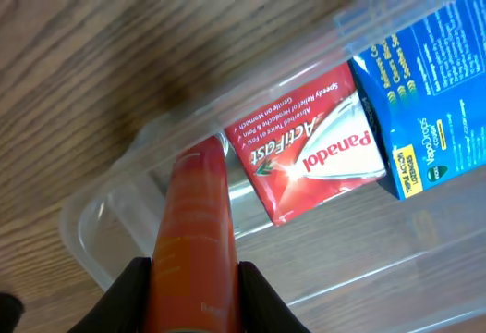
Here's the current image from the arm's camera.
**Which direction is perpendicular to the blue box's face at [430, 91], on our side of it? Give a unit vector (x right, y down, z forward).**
[0.11, 0.38, -0.92]

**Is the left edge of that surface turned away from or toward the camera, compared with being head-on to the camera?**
toward the camera

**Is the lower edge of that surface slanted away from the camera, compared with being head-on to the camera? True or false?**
true

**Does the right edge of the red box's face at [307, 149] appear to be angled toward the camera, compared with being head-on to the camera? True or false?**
false

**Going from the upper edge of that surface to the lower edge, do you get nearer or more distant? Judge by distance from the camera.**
more distant

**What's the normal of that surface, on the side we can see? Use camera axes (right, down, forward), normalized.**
[0.19, 0.38, -0.91]

